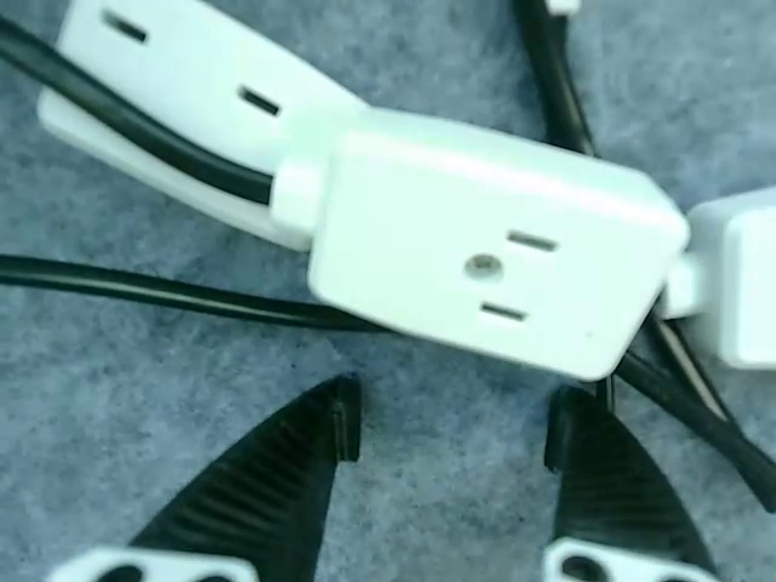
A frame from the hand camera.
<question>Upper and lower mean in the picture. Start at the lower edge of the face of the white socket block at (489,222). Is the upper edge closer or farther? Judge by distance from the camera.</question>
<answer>closer</answer>
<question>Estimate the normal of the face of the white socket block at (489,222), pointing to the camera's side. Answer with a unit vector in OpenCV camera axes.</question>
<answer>x=-0.14, y=0.37, z=-0.92</answer>
